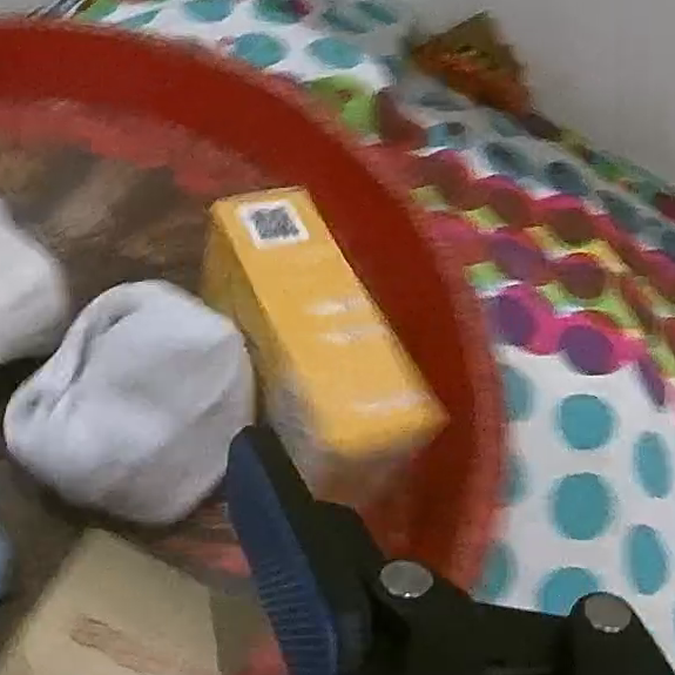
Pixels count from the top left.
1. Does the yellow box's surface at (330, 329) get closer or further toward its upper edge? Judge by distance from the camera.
Further
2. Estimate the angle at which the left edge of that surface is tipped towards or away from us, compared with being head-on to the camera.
Towards by 19 degrees
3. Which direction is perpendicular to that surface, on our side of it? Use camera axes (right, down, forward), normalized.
[0.28, -0.53, -0.80]
